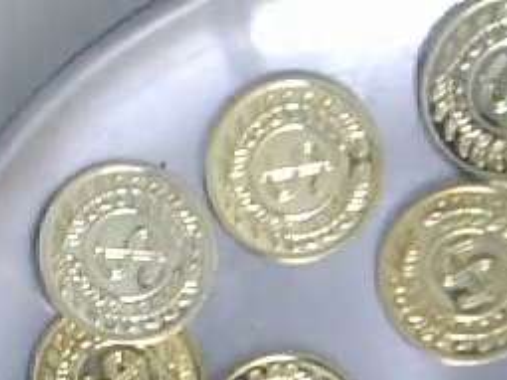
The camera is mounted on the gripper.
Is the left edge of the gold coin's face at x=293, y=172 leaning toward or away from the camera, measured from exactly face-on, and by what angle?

toward by 4°

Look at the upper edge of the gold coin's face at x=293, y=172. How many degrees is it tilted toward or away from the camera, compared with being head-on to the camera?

away by 10°

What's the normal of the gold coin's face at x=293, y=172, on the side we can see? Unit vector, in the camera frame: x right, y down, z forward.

(0.04, -0.16, -0.99)

